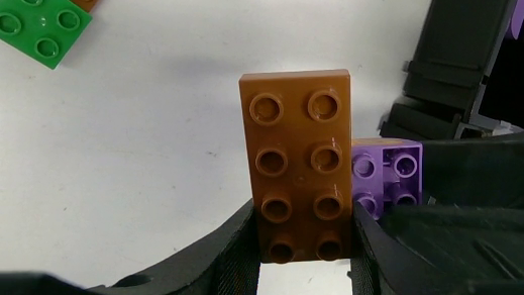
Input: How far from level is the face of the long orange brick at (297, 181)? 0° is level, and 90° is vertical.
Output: 32 degrees.
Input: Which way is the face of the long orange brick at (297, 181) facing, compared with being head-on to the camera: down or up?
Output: Down.
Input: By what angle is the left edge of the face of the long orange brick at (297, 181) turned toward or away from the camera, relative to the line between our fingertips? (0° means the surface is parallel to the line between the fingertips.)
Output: Toward by 4 degrees.
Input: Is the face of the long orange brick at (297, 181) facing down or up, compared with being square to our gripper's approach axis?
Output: Up.
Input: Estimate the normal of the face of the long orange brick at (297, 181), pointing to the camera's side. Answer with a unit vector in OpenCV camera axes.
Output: [-0.08, 0.33, -0.94]
